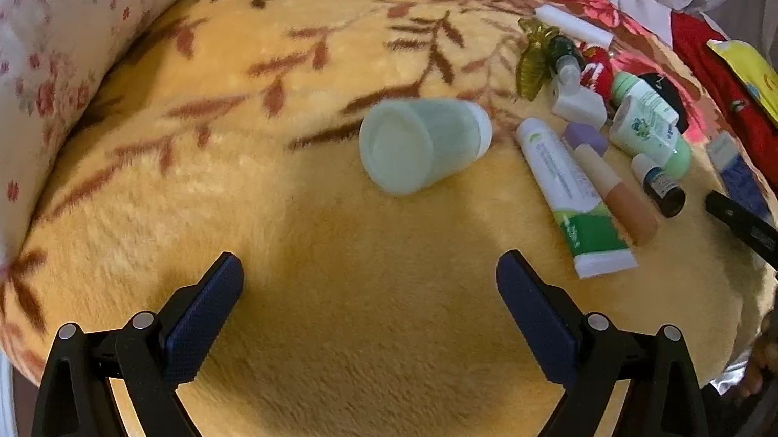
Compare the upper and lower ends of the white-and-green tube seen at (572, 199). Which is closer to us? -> lower
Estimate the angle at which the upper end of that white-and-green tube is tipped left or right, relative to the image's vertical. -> left by 29 degrees
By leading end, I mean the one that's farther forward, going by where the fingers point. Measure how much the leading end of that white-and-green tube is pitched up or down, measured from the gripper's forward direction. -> up by 25 degrees
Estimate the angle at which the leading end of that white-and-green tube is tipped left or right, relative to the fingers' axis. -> 0 degrees
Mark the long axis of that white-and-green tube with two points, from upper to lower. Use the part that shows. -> (523, 121) and (613, 281)
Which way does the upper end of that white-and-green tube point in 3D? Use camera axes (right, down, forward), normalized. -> (-0.05, -0.76, 0.65)
